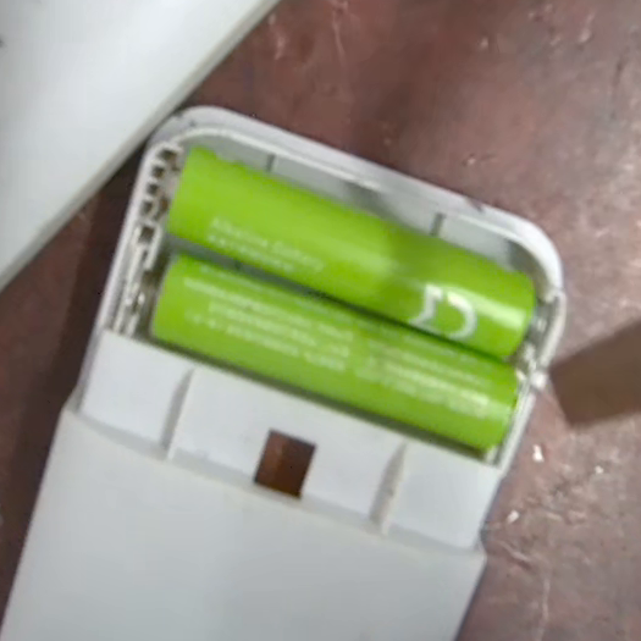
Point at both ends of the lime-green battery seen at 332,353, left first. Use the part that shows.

158,293 and 513,417

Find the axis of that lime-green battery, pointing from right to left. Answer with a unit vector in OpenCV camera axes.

(-0.94, -0.31, -0.13)

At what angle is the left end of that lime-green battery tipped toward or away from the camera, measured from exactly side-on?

toward the camera by 10 deg

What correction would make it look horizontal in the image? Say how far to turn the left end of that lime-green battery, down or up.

turn it down by 19 deg

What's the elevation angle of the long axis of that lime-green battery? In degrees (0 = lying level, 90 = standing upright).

1 deg

